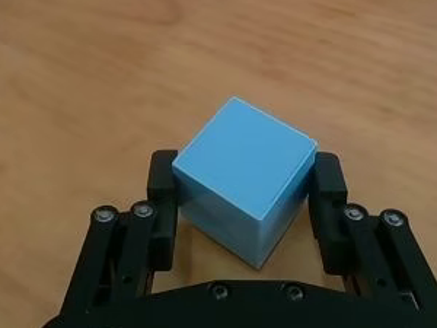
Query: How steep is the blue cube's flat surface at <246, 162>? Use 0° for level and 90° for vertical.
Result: 9°
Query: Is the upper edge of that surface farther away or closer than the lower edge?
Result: farther away
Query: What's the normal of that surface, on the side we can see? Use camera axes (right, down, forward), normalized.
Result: (-0.01, -0.53, -0.85)
